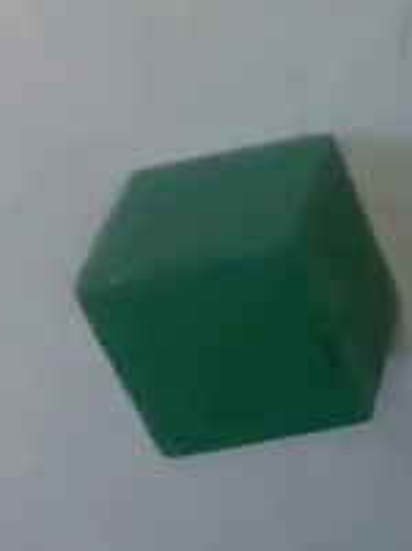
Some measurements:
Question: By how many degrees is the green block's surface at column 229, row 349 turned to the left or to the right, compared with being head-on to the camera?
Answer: left by 16°

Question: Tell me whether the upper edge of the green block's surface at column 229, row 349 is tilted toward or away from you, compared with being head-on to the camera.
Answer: toward

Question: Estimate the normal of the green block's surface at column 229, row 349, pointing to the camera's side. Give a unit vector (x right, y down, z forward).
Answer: [-0.24, 0.54, -0.81]

